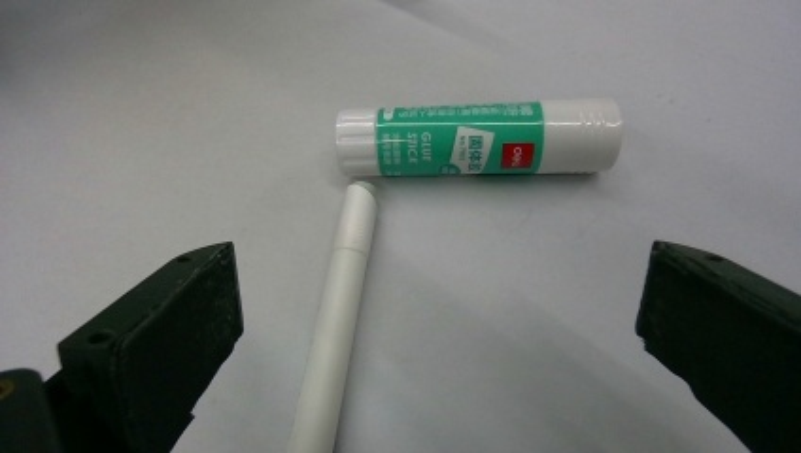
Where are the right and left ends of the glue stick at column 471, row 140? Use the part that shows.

column 621, row 136 and column 336, row 144

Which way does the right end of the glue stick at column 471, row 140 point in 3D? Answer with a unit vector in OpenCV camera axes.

x=0.99, y=-0.01, z=-0.11

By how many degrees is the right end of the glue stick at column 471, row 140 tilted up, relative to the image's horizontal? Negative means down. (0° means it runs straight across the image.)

2

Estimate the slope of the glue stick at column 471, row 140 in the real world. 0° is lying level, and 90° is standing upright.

0°

